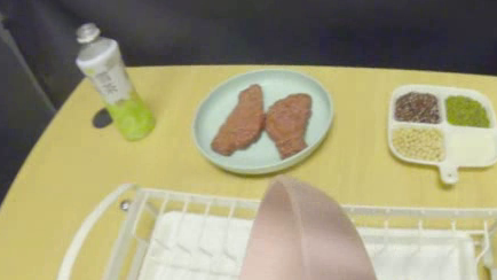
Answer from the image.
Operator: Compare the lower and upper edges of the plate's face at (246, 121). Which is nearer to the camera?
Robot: Lower.
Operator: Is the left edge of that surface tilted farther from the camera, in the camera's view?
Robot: Yes.
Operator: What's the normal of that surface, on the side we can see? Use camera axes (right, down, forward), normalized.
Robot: [-0.23, -0.67, -0.71]
